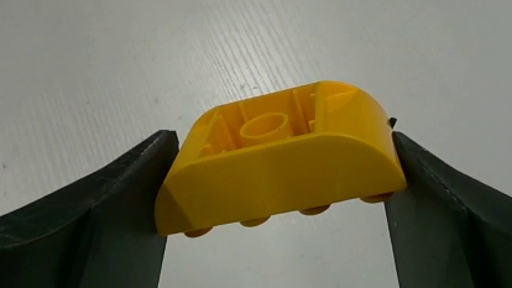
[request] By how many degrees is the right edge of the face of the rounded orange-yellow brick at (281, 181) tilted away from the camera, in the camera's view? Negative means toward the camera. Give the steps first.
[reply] Normal (right, down, forward): (-0.12, 0.46, -0.88)
Result: -5
